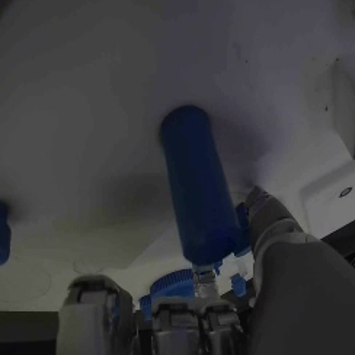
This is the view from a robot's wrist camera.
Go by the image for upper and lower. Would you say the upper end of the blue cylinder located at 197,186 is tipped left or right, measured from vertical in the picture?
Left
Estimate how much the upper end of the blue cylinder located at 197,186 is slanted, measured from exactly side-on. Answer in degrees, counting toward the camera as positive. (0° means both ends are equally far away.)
-37
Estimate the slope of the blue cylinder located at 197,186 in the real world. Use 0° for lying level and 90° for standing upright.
88°
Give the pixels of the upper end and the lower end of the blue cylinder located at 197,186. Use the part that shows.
179,108 and 217,261
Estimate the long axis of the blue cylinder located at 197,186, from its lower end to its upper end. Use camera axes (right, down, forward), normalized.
(-0.21, -0.77, 0.60)
